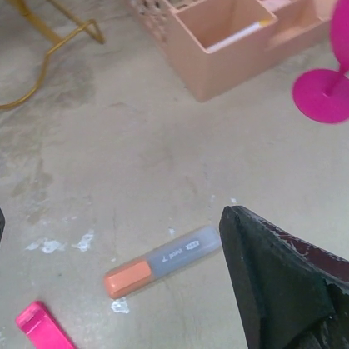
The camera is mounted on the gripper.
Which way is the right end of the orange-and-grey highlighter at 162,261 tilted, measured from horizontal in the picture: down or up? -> up
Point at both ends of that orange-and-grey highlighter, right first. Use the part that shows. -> 217,234 and 106,289
